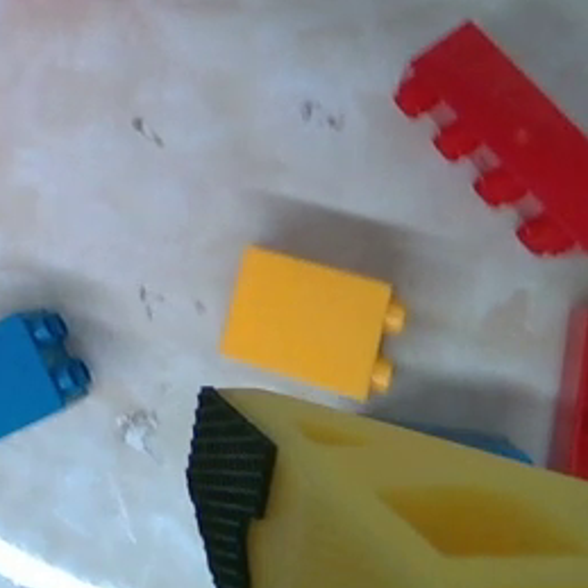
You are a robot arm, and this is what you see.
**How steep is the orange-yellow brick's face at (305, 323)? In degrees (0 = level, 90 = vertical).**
2 degrees

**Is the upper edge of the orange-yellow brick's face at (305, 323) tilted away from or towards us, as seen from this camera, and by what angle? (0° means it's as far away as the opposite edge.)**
2 degrees towards

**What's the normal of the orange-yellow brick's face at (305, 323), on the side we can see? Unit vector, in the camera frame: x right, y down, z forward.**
x=-0.01, y=0.00, z=-1.00

